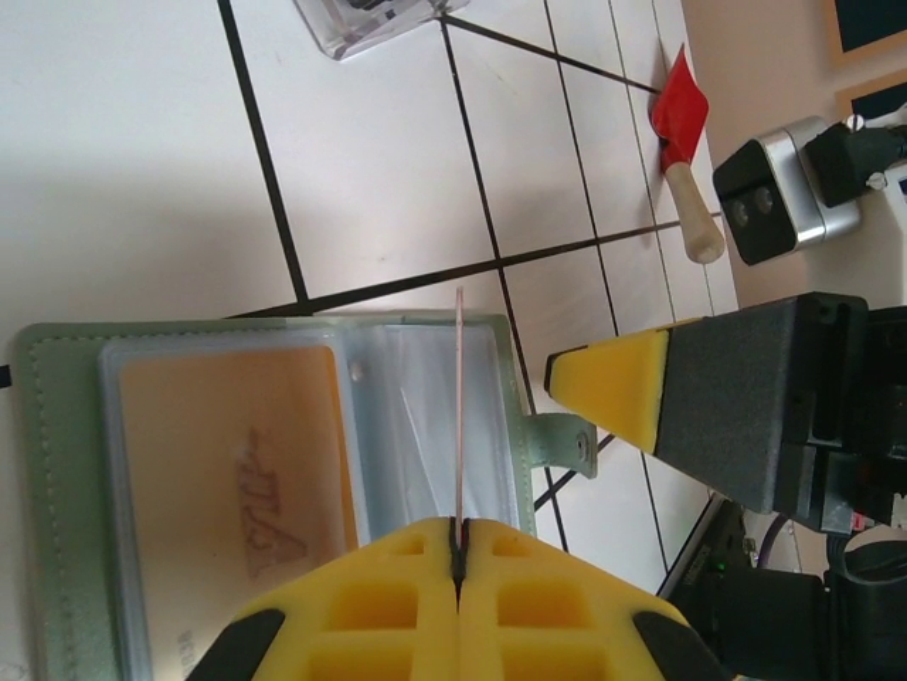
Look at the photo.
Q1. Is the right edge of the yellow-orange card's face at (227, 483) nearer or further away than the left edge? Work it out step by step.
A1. Normal (right, down, forward): x=0.72, y=-0.18, z=-0.67
Result: further away

